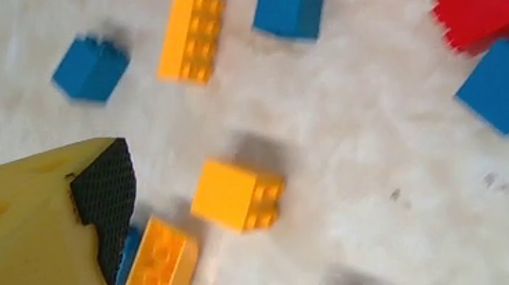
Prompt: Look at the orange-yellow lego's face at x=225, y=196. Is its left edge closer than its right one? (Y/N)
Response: N

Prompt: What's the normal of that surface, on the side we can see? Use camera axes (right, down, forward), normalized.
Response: [-0.52, -0.05, -0.85]

